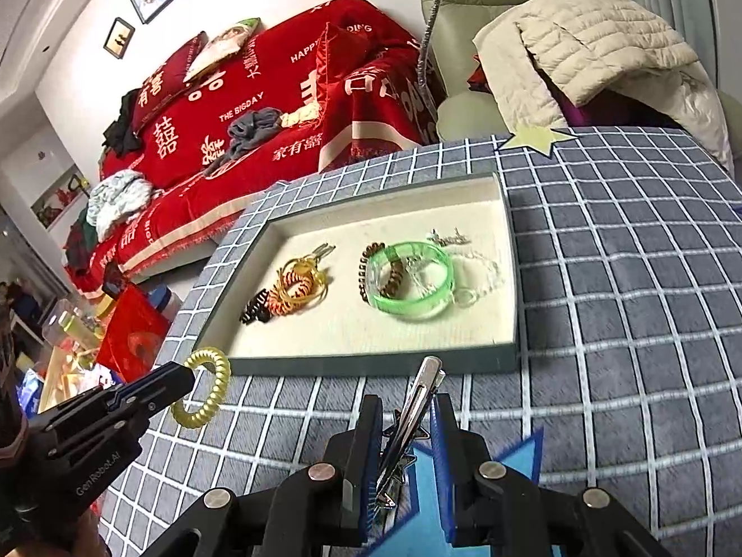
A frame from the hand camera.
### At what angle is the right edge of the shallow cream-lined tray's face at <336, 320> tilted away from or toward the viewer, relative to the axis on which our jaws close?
17 degrees toward

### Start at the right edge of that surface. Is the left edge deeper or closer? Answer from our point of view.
Deeper

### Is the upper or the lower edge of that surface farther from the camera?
Upper

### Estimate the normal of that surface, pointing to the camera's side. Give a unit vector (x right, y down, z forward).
x=-0.36, y=-0.69, z=-0.63

